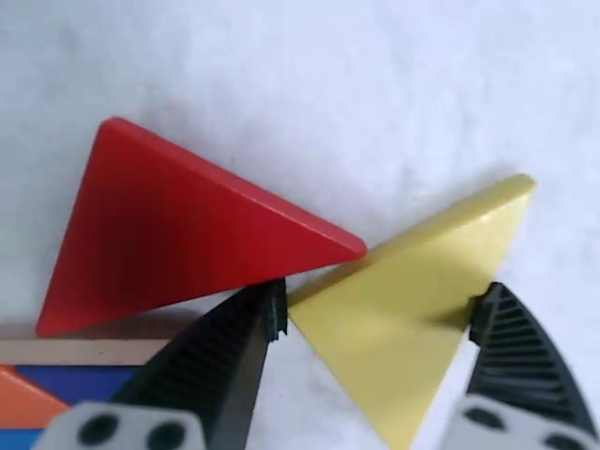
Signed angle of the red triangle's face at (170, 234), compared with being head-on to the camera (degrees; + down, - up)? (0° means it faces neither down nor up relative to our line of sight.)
27
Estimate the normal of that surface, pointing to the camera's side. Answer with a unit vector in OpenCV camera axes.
x=-0.04, y=0.41, z=-0.91
